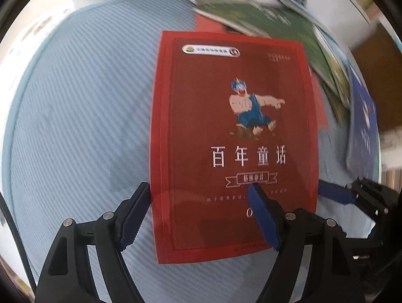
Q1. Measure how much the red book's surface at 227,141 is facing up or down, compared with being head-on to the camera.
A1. Up by 9°.

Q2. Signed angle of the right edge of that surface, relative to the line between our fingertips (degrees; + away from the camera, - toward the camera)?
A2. 2

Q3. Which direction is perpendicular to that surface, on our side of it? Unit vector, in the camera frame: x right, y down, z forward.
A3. (0.07, -0.09, -0.99)

